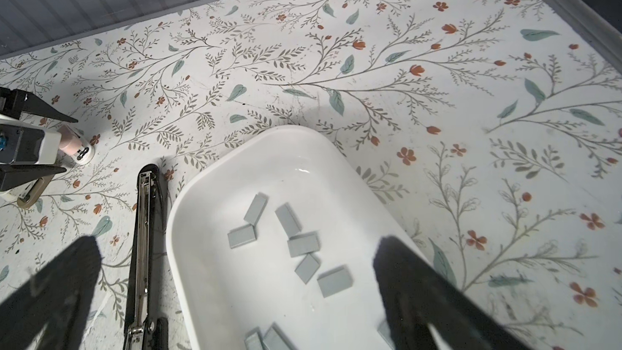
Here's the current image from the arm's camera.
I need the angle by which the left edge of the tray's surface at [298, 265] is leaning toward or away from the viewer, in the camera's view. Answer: 5 deg away from the viewer
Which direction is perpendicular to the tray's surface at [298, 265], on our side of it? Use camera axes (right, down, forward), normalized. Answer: [-0.05, -0.34, -0.94]
